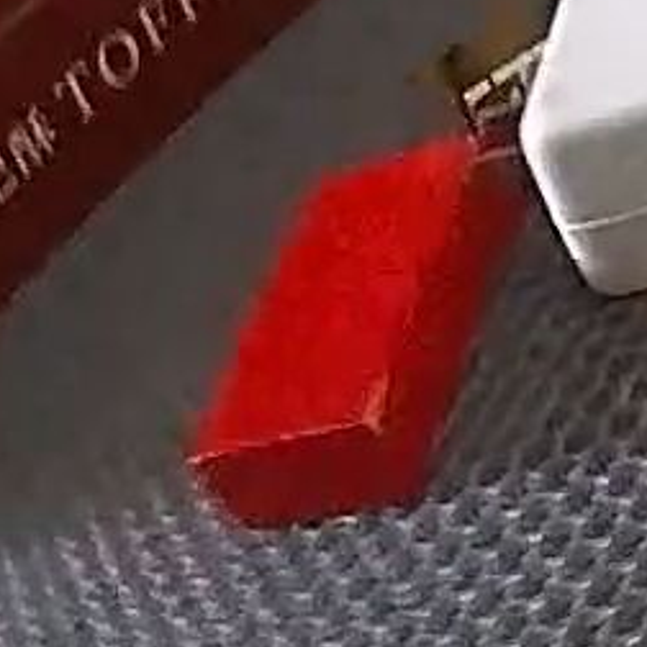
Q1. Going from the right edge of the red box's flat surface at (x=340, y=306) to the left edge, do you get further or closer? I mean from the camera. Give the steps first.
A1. Normal (right, down, forward): [-0.48, -0.69, -0.54]
Result: further

